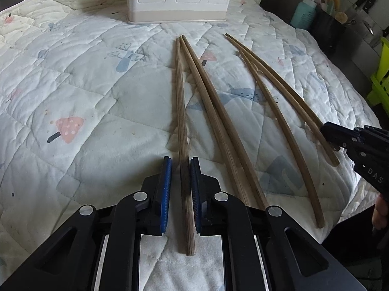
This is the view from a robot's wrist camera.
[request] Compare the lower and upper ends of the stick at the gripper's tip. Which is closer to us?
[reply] lower
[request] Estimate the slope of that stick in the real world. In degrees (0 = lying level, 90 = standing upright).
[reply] 0°
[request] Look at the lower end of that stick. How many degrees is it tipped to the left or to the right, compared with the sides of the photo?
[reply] right by 4°
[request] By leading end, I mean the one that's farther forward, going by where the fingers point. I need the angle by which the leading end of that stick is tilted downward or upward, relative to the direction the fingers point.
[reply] up by 39°
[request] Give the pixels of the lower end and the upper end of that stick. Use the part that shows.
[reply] (x=190, y=256) and (x=176, y=39)
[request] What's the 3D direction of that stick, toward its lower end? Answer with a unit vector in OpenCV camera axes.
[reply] x=0.09, y=0.89, z=-0.44
